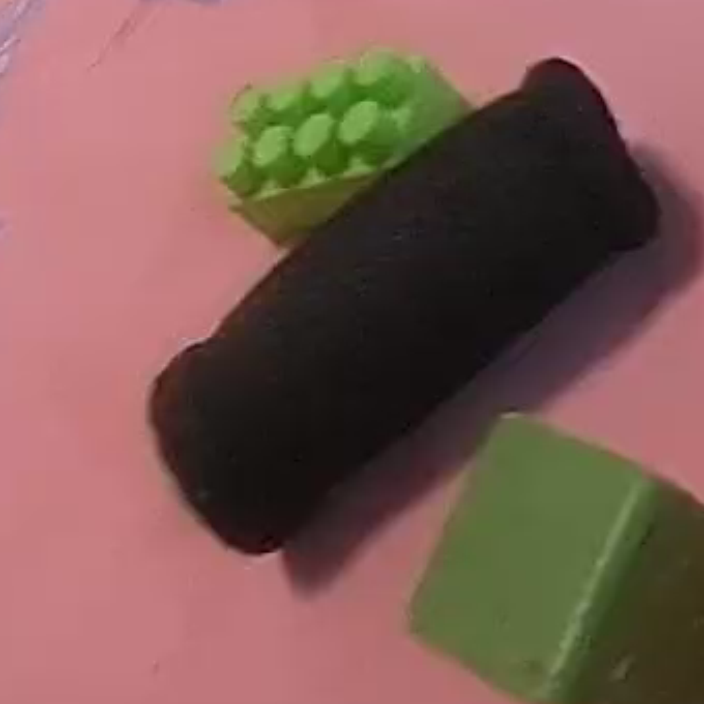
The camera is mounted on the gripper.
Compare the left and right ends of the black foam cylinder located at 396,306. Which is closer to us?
The right end.
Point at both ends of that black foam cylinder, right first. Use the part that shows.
618,120 and 194,510
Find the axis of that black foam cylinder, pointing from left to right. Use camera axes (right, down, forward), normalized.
(0.74, -0.62, -0.26)
